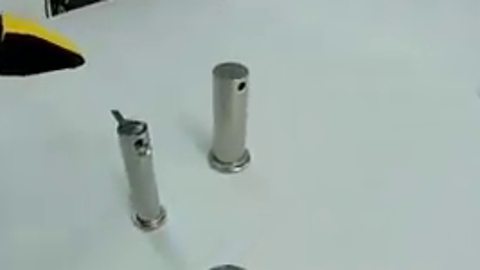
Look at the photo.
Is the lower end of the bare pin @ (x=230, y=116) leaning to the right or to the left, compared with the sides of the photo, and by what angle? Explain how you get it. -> Ends: lower (x=228, y=171); upper (x=231, y=62)
Result: 2° to the left
